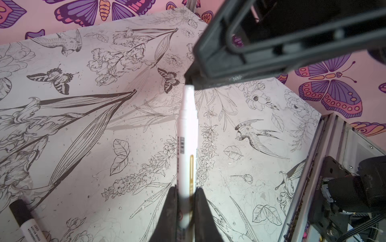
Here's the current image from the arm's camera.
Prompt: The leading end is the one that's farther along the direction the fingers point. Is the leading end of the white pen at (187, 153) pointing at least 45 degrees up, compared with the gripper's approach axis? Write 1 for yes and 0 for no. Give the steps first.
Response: Ends: upper (188, 84); lower (185, 241)
Axis, lower to upper (right, down, forward): [0.02, -1.00, -0.02]
Fingers: [-0.06, -0.46, 0.88]
Result: 1

